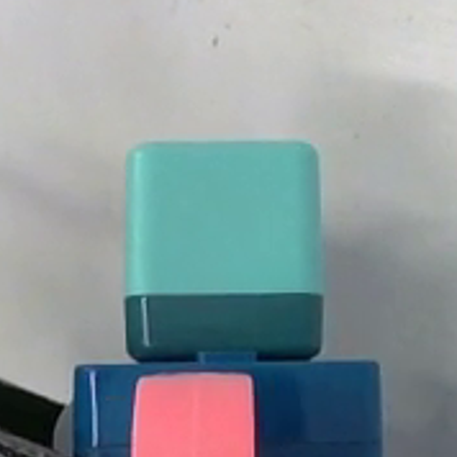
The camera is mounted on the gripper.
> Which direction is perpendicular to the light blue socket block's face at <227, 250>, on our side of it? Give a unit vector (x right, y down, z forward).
x=0.00, y=-0.36, z=-0.93
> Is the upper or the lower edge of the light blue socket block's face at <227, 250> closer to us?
Lower
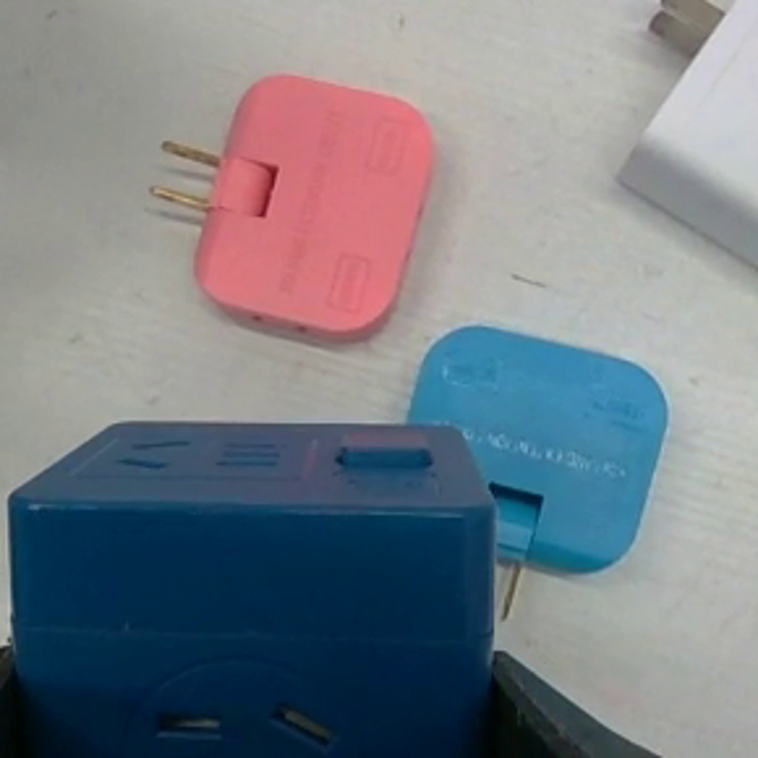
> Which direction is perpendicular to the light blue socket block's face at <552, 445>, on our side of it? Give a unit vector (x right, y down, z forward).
x=-0.04, y=-0.16, z=-0.99
